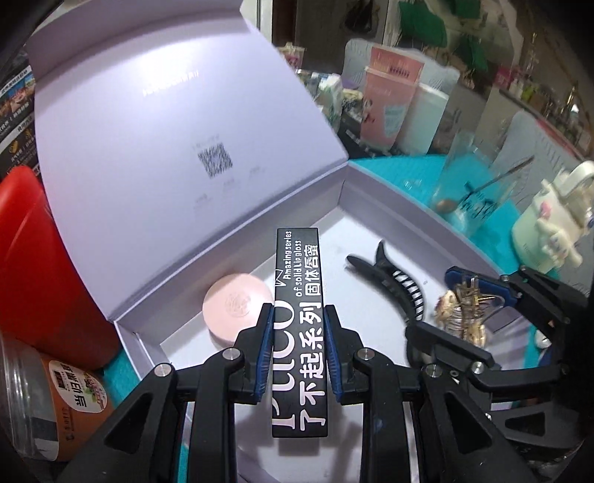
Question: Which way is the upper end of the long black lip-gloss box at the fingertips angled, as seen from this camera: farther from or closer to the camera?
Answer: Farther from the camera.

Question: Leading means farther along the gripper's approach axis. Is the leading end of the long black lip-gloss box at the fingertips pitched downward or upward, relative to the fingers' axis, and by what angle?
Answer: 38° upward.

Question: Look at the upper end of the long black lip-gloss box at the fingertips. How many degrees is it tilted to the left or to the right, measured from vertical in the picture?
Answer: 1° to the left.

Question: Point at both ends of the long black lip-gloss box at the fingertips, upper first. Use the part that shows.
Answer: column 297, row 227 and column 300, row 438

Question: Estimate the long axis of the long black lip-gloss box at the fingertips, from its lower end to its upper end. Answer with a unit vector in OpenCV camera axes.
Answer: [-0.01, -0.78, 0.62]

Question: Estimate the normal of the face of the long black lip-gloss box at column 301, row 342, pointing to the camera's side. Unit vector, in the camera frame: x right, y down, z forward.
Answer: [-0.02, -0.62, -0.78]

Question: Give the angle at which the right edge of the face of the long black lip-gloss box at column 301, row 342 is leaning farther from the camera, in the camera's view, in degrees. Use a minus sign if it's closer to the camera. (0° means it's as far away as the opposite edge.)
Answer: 0

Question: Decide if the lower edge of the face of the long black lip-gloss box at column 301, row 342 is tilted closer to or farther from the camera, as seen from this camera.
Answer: Closer to the camera.

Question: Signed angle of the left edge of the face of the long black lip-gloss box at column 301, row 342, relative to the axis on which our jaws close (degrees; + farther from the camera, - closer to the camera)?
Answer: 2

